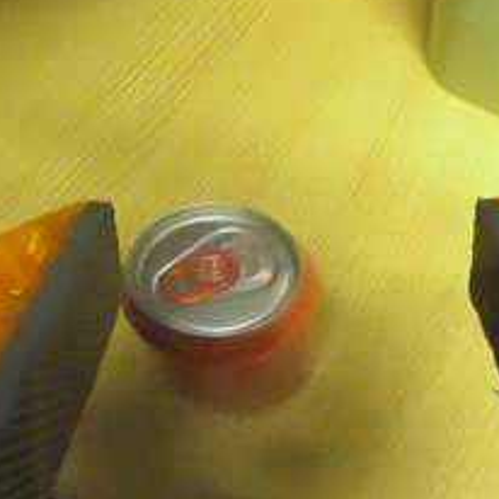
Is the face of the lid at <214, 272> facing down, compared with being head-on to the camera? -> no
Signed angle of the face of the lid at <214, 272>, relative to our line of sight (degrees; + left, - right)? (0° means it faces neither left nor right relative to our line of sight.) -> 6
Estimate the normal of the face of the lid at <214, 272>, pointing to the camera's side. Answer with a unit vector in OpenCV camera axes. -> x=-0.06, y=-0.36, z=-0.93
